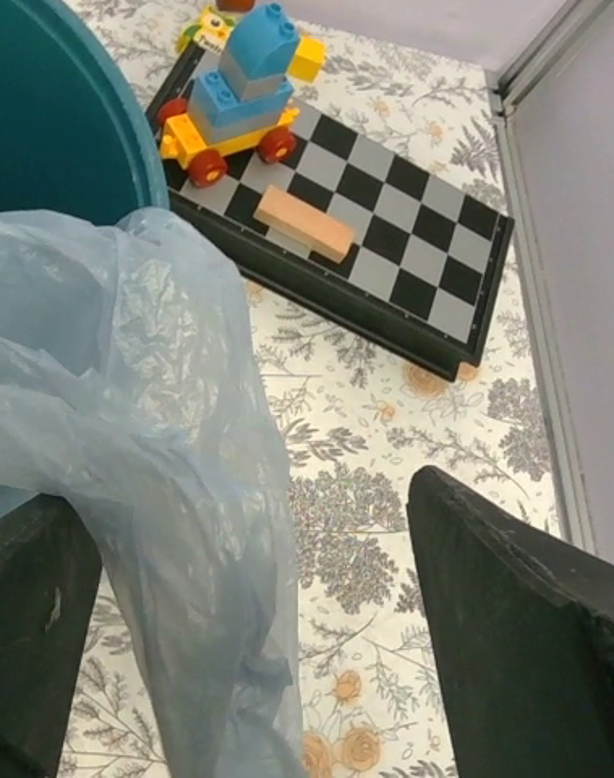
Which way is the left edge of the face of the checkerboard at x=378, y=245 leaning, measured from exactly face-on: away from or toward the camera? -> toward
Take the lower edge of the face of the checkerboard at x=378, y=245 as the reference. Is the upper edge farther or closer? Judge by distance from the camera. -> farther
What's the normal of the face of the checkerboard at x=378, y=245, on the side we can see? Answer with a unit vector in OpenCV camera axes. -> (0.36, -0.34, -0.87)
